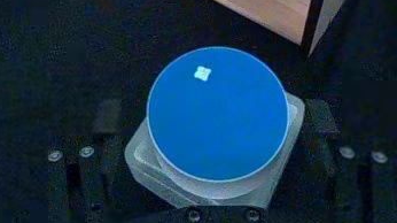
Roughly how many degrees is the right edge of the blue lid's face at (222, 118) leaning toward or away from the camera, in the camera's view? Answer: 2° toward
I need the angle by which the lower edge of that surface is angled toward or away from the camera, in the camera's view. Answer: 21° toward
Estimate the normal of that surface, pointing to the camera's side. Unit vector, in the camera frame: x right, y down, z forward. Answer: [-0.08, -0.37, -0.92]
